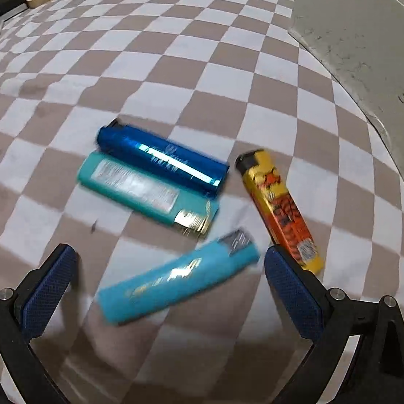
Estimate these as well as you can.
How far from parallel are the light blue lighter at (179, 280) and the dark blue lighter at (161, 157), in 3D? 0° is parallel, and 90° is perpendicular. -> 53°
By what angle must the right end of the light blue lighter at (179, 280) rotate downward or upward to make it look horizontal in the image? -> turn it downward by 25°
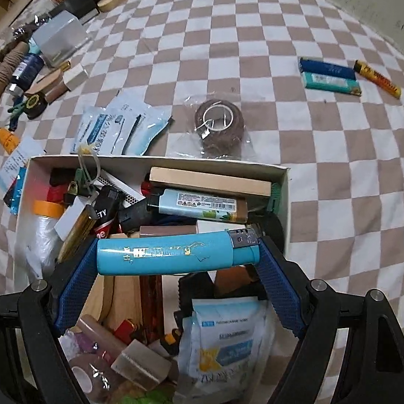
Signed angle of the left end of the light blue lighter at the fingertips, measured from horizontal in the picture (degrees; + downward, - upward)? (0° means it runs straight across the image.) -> 6
